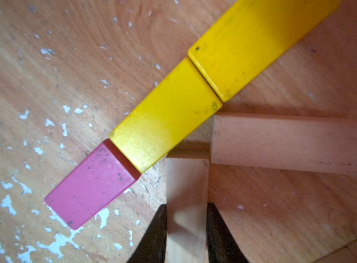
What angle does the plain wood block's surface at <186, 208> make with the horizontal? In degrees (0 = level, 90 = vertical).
3°
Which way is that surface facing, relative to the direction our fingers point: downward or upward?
up
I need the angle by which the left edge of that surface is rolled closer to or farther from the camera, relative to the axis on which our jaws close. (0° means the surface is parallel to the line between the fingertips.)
farther by 2°
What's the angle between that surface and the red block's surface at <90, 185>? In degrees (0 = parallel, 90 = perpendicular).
3°
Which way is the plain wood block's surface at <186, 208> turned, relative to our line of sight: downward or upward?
down
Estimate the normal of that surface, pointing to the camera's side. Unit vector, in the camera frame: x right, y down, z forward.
(-0.11, 0.23, -0.97)
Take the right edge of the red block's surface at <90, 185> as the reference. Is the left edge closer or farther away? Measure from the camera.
farther away
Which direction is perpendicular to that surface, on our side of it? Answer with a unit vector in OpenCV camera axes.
(-0.16, 0.25, -0.95)
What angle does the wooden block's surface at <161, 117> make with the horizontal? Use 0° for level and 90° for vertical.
2°
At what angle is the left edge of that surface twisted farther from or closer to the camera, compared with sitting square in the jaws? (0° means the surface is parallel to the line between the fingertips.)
farther by 3°
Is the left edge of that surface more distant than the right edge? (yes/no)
yes
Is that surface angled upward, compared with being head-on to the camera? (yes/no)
no
